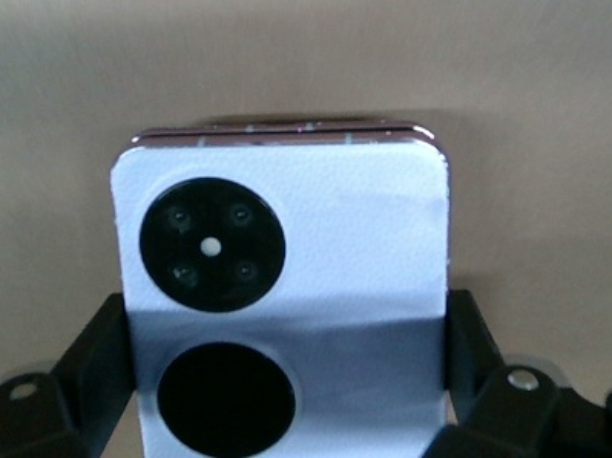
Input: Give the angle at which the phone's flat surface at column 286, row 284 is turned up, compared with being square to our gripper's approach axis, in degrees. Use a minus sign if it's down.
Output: -5
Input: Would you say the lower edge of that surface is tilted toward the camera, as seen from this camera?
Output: No
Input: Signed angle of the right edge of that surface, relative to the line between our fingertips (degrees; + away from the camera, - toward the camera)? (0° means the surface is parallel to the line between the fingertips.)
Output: 2
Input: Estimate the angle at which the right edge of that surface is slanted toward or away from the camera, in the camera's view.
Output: 2 degrees toward
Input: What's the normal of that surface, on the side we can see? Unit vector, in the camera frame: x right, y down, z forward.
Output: [0.00, 0.41, -0.91]
